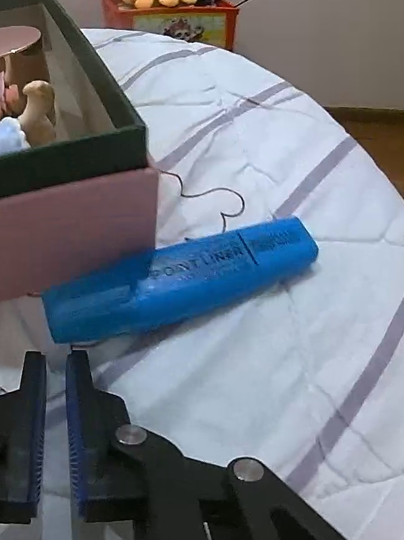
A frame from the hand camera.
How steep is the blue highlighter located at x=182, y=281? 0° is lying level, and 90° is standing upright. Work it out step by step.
Ends: left x=47, y=323; right x=314, y=236
Axis, right to left (right, down, forward): [-0.88, 0.28, -0.38]
Up: [0.15, -0.57, -0.81]
Result: 1 deg
